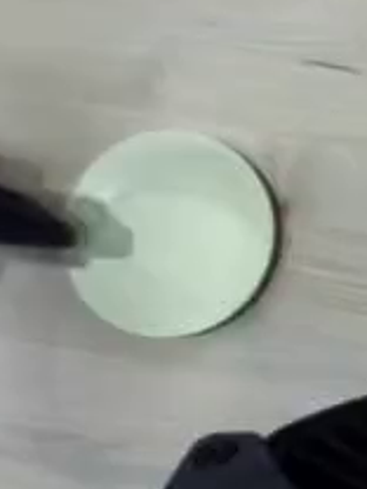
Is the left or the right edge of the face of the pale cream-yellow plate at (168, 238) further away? the left edge
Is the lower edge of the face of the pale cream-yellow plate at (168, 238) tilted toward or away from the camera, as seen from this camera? toward the camera
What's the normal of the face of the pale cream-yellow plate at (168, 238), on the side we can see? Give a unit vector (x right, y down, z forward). x=-0.48, y=-0.13, z=-0.87
